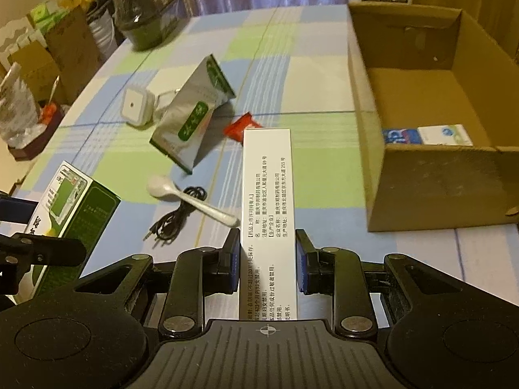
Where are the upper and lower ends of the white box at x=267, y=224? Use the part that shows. x=266, y=128 and x=268, y=320
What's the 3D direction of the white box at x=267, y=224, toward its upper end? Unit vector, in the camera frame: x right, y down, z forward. x=0.00, y=-0.93, z=0.37
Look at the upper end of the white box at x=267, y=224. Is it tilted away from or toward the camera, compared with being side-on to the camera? Away from the camera.
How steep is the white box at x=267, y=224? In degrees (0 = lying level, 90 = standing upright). 13°.
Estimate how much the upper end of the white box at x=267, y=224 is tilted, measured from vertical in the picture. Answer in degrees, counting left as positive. 1
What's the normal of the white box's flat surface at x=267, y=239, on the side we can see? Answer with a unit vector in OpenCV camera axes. x=-0.04, y=-0.37, z=-0.93
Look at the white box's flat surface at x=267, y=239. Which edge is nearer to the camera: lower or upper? The lower edge.
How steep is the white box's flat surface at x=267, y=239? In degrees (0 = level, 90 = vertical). 15°.
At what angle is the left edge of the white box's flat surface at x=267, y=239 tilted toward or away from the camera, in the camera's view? 1° away from the camera.
